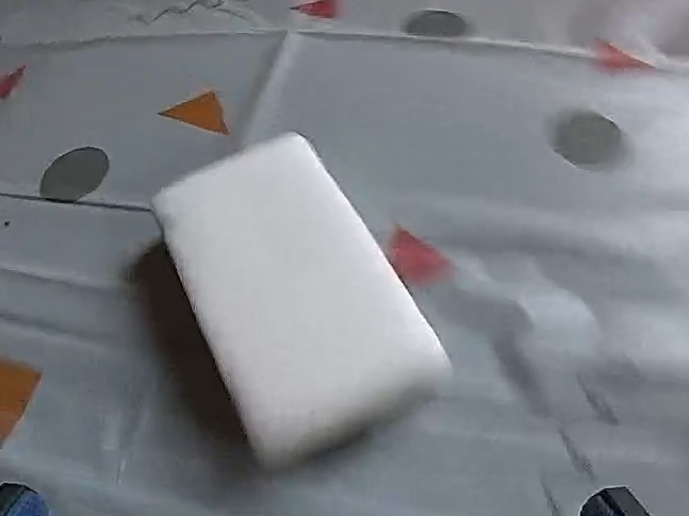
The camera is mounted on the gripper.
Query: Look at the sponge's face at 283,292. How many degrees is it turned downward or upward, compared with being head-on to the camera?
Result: 31 degrees up
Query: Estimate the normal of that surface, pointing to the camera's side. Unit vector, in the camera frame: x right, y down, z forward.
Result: (-0.08, -0.55, -0.83)
